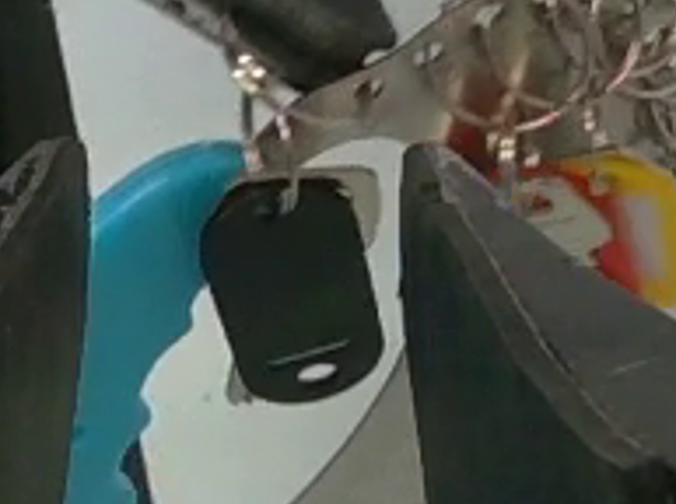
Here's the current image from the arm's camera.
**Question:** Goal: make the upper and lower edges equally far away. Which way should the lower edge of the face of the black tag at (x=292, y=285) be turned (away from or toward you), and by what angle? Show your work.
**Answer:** Normal (right, down, forward): (0.08, 0.32, -0.94)
Result: Turn it toward me by 20 deg

